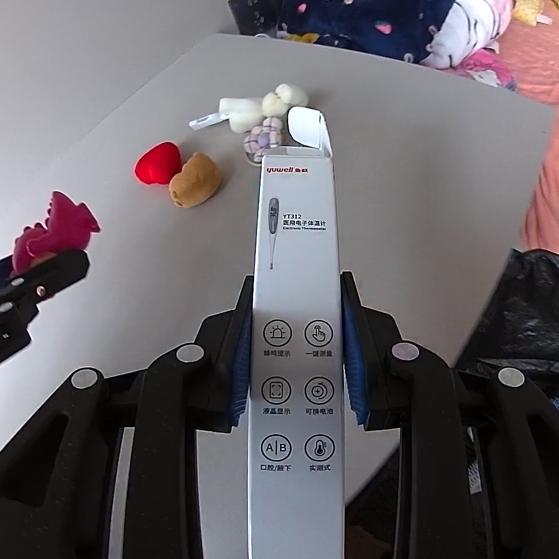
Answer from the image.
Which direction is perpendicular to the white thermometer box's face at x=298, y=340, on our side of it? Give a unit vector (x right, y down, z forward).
x=-0.06, y=-0.32, z=-0.95
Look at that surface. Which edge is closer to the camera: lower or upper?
the lower edge
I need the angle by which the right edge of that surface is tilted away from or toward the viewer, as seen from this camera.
toward the viewer by 1°
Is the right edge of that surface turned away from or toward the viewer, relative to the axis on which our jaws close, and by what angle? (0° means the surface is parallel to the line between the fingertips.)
toward the viewer by 1°
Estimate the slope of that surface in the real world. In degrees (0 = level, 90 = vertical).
15°
